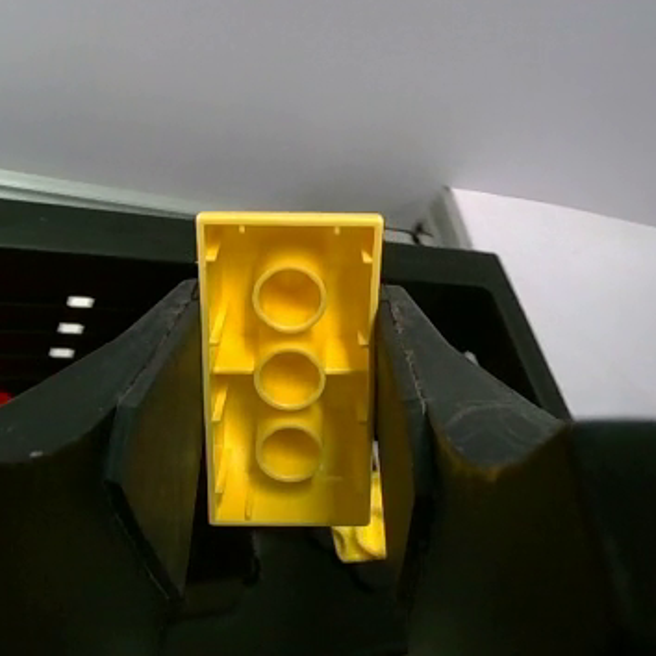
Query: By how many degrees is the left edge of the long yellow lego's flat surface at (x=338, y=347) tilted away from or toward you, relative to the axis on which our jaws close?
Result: 5 deg toward me
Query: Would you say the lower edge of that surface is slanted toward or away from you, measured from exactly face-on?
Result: away from me
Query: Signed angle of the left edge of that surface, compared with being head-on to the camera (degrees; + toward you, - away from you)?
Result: 6
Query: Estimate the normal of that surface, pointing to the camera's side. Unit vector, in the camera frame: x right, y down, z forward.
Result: [0.09, 0.28, -0.96]
